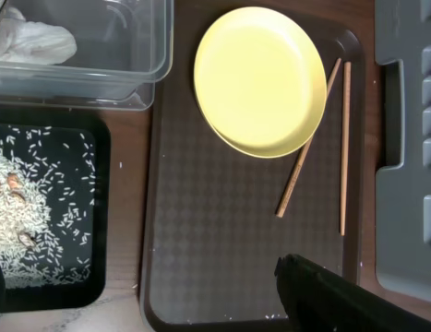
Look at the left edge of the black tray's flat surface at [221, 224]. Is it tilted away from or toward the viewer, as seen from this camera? Toward.
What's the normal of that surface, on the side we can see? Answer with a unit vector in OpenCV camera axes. (0.48, -0.05, -0.88)
